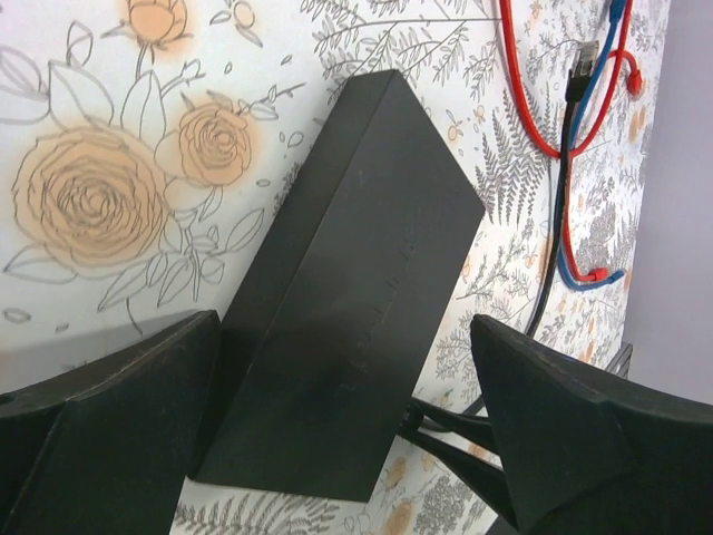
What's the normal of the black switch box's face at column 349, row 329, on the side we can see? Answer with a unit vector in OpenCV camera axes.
x=0.72, y=0.15, z=-0.68
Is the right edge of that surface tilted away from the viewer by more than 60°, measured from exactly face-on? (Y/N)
N
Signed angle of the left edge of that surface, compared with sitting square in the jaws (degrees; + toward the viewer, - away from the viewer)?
45
